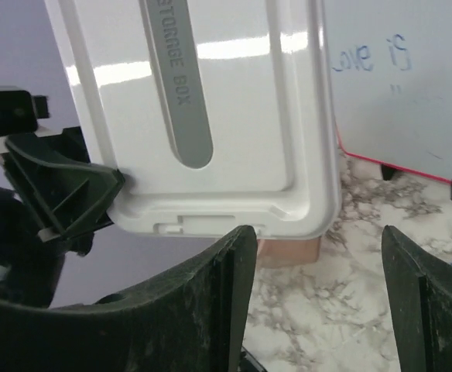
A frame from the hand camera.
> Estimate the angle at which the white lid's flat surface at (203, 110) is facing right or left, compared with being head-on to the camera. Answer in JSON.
{"direction": "left", "degrees": 35}
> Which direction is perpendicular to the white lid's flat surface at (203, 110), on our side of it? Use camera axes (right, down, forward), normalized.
x=-0.52, y=0.30, z=-0.80
